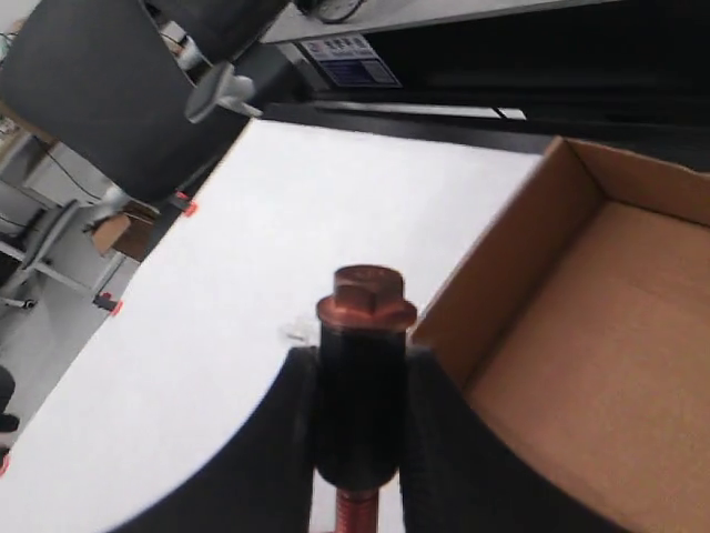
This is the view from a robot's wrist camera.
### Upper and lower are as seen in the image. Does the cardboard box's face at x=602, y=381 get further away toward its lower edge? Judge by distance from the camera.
No

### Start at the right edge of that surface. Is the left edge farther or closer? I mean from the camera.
Farther

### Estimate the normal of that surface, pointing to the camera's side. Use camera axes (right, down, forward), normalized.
[-0.61, -0.51, -0.61]

